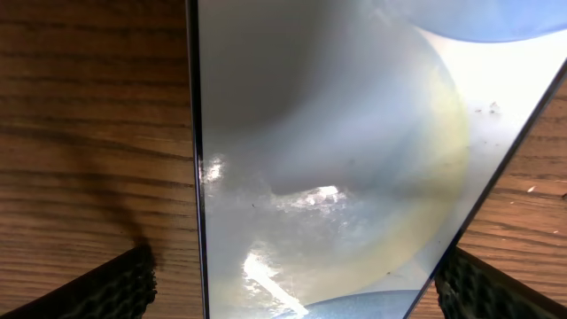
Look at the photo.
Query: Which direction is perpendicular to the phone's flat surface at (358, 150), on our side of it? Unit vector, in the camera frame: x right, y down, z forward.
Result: x=0.02, y=0.53, z=-0.85
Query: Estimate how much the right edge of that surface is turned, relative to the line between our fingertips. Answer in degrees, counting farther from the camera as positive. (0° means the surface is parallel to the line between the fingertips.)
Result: 1
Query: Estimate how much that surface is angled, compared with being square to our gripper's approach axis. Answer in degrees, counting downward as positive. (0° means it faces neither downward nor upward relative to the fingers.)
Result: 6
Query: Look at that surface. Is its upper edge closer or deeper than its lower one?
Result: closer
